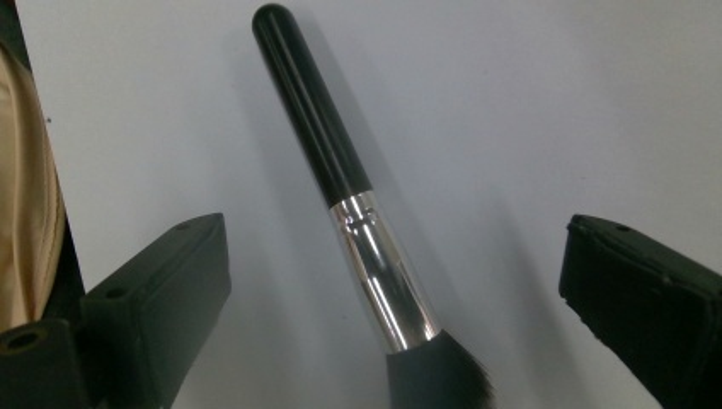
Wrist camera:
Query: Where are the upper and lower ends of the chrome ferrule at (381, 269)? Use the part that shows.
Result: (348, 197) and (416, 345)
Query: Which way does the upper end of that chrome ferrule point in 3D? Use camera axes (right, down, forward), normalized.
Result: (-0.42, -0.90, 0.14)
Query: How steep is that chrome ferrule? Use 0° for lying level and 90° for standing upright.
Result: 2°
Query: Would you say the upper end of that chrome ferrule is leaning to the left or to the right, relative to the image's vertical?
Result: left
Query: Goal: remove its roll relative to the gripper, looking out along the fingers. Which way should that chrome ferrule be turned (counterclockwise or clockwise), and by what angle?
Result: turn it CW by 28°
